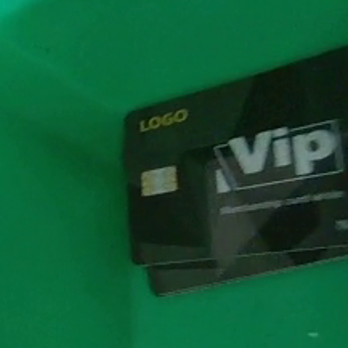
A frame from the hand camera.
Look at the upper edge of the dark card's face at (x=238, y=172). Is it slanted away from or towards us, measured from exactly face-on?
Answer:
away from us
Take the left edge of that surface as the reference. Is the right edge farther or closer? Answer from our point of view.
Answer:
closer
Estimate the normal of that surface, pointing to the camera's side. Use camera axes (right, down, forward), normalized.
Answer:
x=-0.41, y=-0.24, z=-0.88
